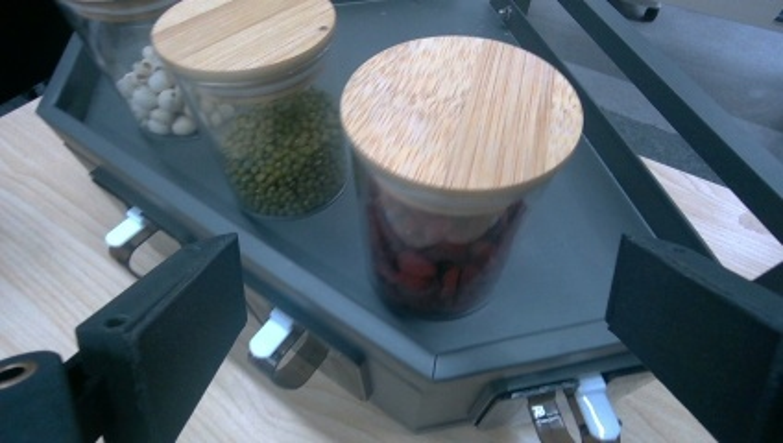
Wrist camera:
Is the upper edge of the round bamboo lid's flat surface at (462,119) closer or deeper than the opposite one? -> Deeper.
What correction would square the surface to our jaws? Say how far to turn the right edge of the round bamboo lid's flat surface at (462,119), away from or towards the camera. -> Turn it 2 degrees away from the camera.
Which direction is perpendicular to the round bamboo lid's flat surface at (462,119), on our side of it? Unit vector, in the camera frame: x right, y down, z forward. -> [-0.02, -0.58, -0.82]
